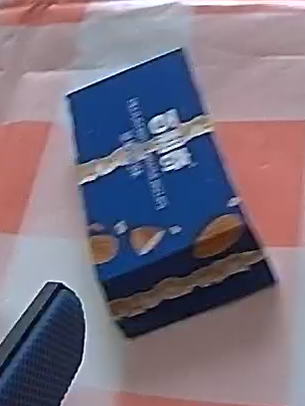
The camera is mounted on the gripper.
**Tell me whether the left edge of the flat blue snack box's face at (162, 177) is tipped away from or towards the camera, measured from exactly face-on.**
Away from the camera

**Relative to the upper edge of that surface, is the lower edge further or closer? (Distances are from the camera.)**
Closer

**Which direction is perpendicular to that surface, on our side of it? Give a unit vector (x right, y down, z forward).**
(-0.32, -0.51, -0.80)

